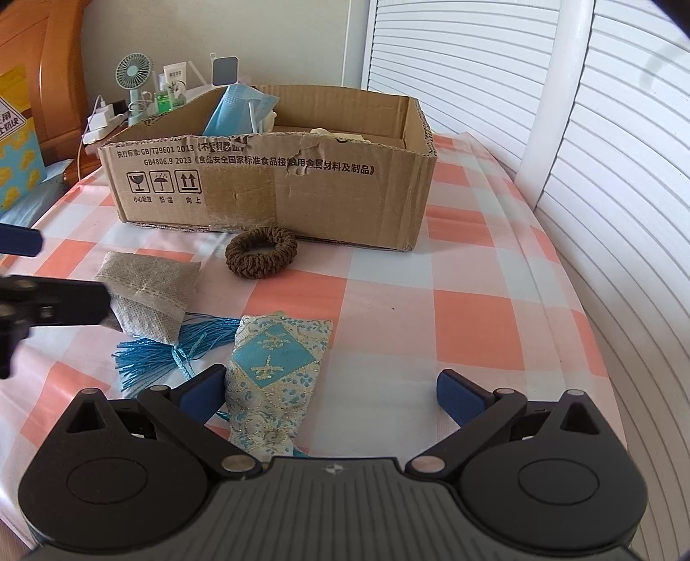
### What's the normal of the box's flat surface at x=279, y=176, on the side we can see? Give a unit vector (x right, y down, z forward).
[-0.12, 0.68, -0.72]

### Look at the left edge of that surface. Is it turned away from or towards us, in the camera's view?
away

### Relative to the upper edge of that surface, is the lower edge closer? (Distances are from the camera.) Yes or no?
no

